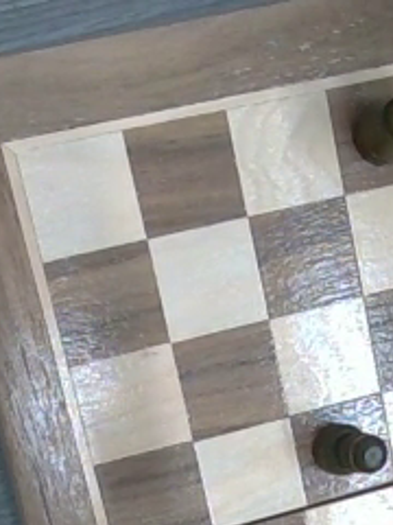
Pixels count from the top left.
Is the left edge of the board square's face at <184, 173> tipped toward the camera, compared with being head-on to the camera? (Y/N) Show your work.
Normal (right, down, forward): (0.23, -0.12, -0.96)
Result: Y
